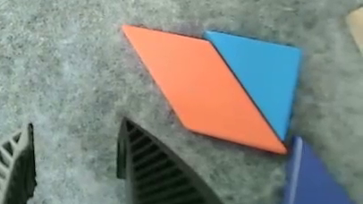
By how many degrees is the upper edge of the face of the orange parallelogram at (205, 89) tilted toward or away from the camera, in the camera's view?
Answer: 5° away from the camera.
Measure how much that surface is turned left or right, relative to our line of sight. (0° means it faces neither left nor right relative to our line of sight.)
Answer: 5° right.
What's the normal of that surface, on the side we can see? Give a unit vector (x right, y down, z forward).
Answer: x=0.03, y=-0.05, z=-1.00
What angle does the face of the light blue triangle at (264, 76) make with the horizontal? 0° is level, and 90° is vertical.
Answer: 7°.
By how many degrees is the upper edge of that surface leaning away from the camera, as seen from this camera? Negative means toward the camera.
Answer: 7
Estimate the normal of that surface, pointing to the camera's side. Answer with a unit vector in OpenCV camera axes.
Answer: x=-0.01, y=-0.07, z=-1.00
